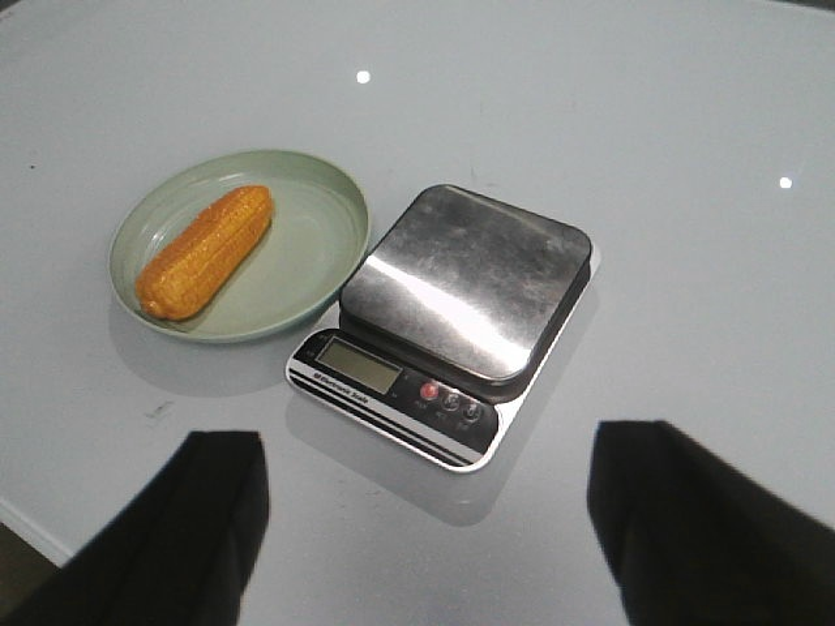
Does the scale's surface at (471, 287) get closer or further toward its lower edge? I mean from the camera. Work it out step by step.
Normal (right, down, forward): [-0.07, -0.60, -0.80]
Result: closer
